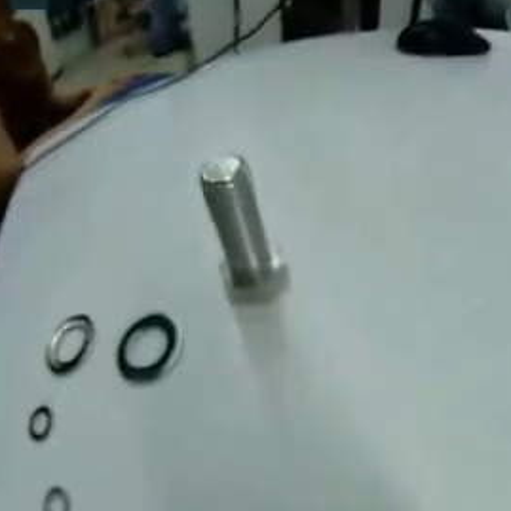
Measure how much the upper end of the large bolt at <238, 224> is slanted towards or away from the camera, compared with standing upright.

Away by 3°.

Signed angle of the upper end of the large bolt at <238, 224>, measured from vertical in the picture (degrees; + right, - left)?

-17

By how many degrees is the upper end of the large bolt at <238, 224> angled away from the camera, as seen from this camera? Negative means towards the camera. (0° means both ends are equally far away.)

-39

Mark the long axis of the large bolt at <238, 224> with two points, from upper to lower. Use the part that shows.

<219, 158> and <261, 290>

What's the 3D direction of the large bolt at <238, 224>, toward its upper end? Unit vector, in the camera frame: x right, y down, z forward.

[-0.24, -0.70, -0.68]

